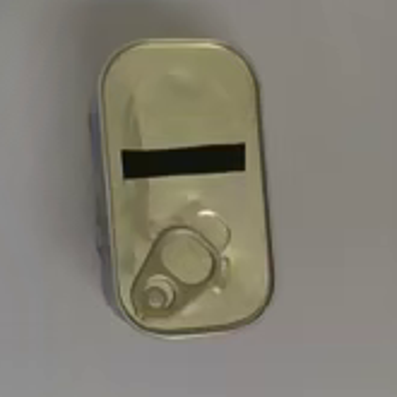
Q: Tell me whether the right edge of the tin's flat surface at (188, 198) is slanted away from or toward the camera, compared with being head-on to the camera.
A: away
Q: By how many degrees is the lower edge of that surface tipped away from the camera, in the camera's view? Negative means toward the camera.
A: -6
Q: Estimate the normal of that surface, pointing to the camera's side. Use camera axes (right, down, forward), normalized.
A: x=0.21, y=-0.11, z=-0.97
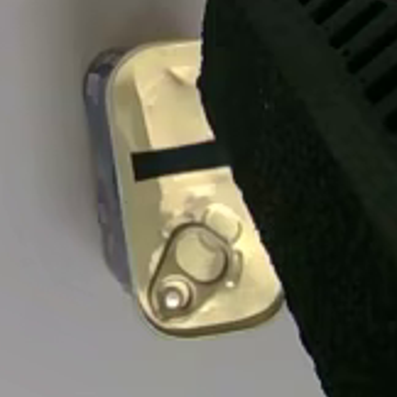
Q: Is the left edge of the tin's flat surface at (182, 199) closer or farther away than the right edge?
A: closer
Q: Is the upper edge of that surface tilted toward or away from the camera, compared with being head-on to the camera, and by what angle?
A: 10° toward
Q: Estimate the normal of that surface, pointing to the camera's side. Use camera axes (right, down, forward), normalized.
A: x=0.31, y=0.17, z=-0.94
